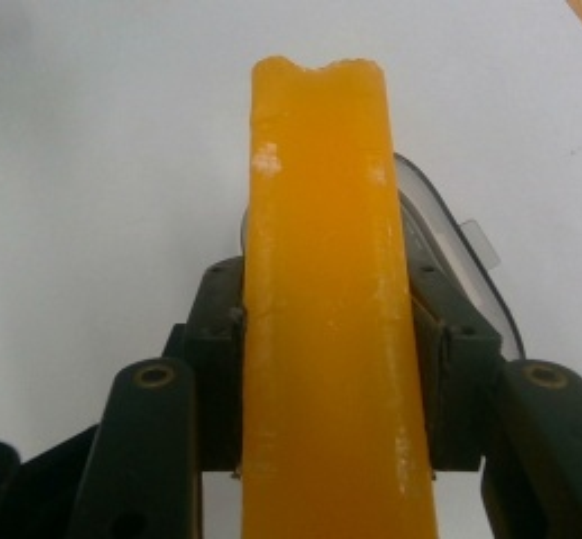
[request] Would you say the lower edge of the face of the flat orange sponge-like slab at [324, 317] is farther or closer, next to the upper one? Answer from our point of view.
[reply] closer
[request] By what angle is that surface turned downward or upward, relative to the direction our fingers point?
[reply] upward by 38 deg
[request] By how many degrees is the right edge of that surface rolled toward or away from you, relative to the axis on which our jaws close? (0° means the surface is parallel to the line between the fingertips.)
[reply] toward me by 3 deg
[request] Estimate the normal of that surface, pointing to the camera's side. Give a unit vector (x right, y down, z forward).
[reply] (-0.02, -0.35, -0.94)
